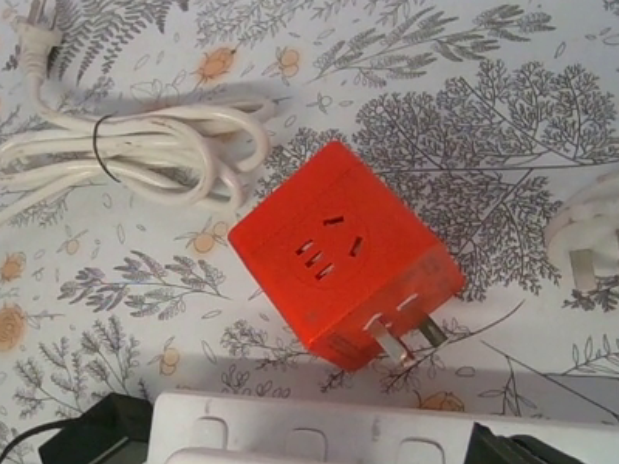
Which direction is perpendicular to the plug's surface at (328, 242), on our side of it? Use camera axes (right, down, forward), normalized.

[-0.34, -0.33, -0.88]

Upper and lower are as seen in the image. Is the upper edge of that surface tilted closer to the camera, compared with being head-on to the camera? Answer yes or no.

no

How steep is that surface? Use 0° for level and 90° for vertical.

0 deg

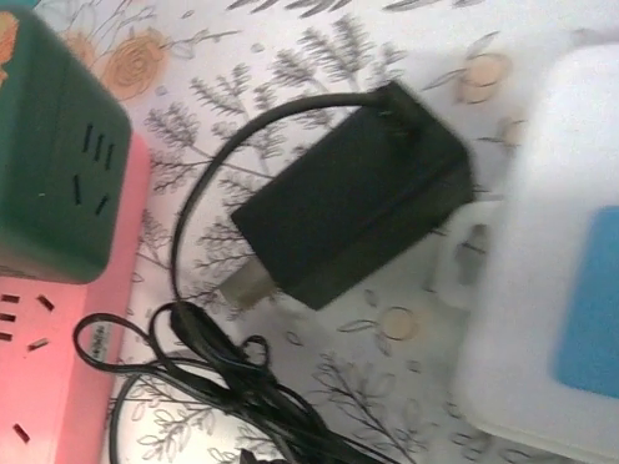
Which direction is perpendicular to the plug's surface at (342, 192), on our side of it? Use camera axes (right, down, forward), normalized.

[-0.24, -0.26, -0.93]

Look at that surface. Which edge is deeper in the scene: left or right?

the left edge

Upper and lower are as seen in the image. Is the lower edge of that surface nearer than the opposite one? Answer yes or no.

yes

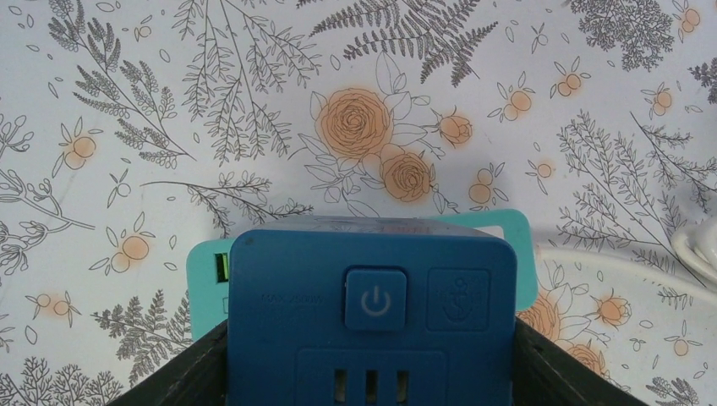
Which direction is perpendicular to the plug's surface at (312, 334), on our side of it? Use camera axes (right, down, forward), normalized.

[0.03, 0.02, -1.00]

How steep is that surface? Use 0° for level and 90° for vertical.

7 deg

